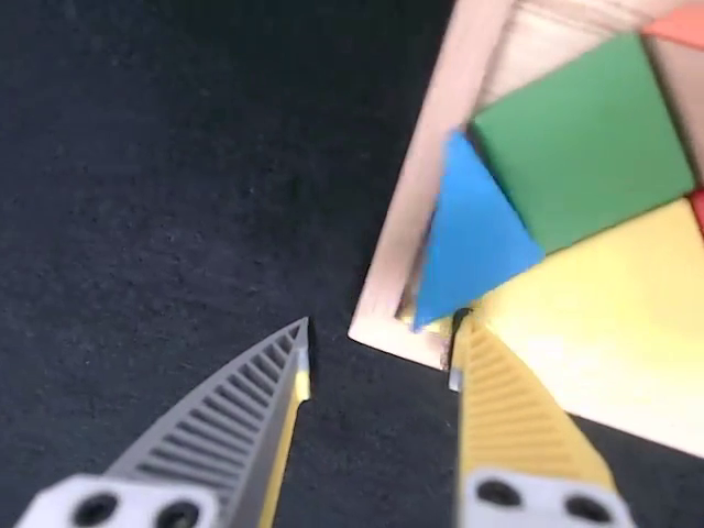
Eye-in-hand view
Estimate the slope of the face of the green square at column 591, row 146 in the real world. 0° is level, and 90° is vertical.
3 deg
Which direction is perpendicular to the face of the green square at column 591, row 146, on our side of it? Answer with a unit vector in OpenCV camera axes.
(-0.11, 0.33, -0.94)
